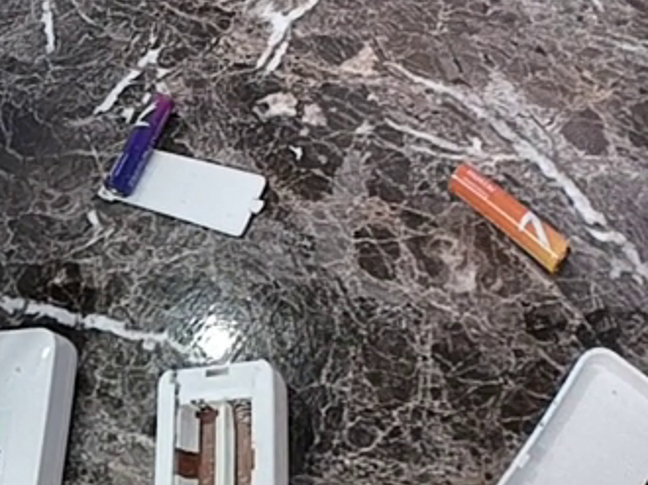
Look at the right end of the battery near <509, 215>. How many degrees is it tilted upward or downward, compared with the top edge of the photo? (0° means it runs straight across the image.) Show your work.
Ends: right <563, 259>; left <454, 173>
Result: 39 deg down
